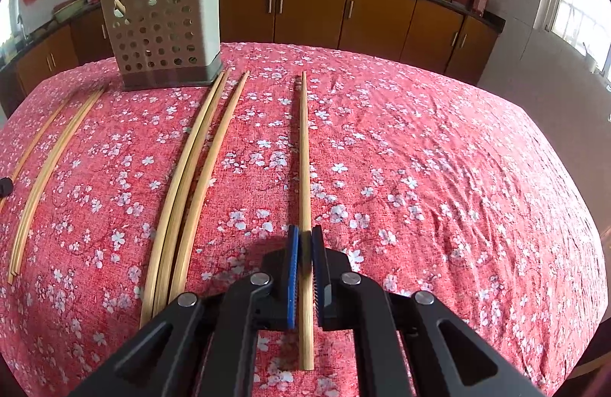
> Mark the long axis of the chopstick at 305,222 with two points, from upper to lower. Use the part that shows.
303,71 and 307,370
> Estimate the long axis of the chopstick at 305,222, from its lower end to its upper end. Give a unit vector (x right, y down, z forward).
(-0.01, -0.82, 0.57)
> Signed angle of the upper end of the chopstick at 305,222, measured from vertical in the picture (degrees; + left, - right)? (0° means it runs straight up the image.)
1
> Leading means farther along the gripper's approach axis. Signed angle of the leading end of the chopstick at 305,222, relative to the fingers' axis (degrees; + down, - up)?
-35
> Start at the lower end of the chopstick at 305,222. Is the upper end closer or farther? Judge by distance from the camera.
Farther.
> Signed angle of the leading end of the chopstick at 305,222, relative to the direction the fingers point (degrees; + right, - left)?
-1
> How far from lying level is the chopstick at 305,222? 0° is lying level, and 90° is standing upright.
1°.
